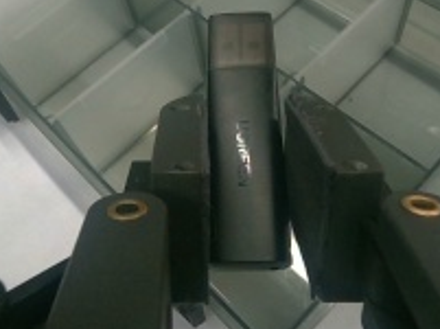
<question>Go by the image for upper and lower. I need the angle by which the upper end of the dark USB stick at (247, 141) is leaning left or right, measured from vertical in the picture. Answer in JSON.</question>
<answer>{"direction": "left", "degrees": 2}</answer>
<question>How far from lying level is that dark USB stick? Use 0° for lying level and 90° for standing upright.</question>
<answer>2°</answer>
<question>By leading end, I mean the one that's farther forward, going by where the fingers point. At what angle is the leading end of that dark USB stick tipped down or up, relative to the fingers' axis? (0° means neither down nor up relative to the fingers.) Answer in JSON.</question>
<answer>{"direction": "up", "degrees": 45}</answer>
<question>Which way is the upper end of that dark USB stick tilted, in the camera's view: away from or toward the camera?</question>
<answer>away</answer>
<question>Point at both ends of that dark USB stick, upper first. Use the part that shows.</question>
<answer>(241, 14) and (252, 268)</answer>
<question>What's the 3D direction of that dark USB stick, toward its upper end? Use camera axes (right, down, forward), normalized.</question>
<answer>[-0.01, -0.91, 0.42]</answer>
